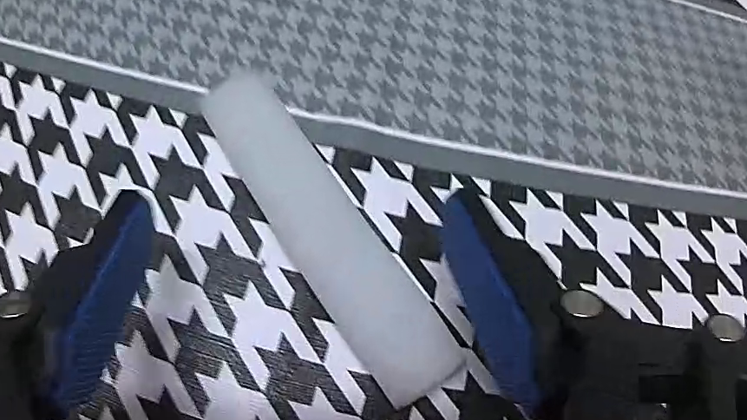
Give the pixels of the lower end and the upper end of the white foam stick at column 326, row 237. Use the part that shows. column 432, row 389 and column 224, row 80
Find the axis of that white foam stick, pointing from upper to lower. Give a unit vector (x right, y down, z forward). [0.56, 0.77, -0.31]
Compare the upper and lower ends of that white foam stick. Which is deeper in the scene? Upper
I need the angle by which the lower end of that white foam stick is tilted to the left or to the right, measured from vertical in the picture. 34 degrees right
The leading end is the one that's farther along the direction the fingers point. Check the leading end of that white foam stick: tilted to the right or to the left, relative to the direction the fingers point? Left
